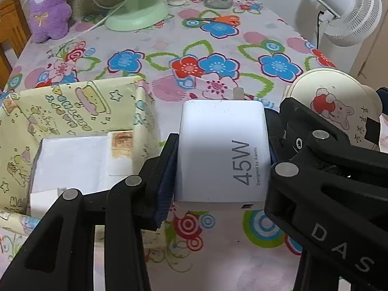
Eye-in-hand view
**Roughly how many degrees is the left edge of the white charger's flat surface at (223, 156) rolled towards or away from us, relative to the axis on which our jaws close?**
Away by 2°.

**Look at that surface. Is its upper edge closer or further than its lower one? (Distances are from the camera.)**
Further.

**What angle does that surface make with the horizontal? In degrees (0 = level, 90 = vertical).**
8°.

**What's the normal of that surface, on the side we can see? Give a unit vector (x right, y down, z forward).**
[-0.12, -0.39, -0.91]

